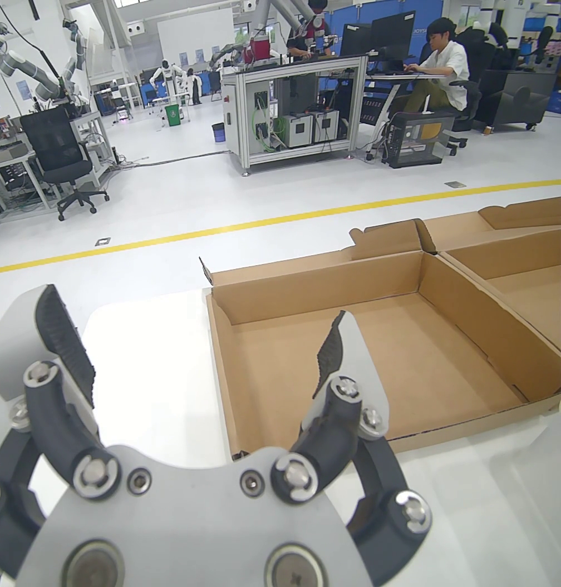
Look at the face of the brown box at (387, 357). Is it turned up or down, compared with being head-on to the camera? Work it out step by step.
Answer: Normal (right, down, forward): [0.01, -0.77, -0.64]
Result: Up.
